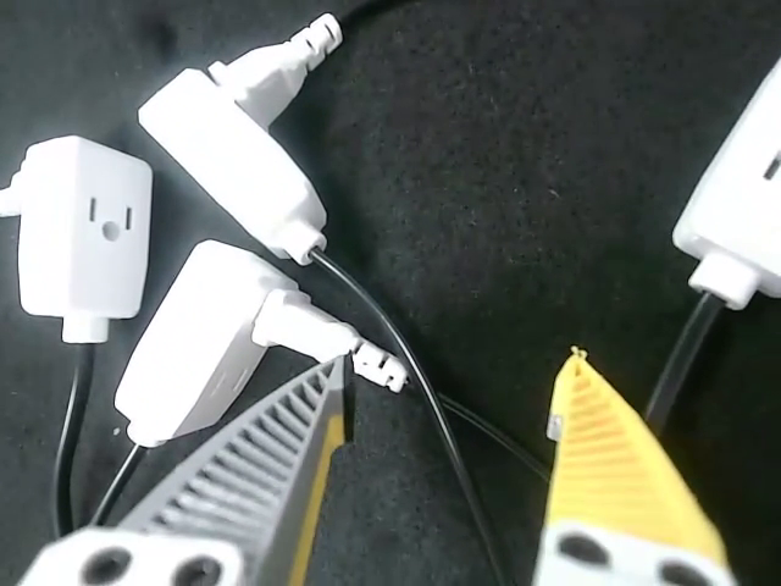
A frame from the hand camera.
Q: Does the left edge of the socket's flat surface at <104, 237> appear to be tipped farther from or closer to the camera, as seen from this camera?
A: Closer.
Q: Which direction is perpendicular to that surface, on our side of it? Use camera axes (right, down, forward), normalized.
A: (0.84, 0.00, -0.54)
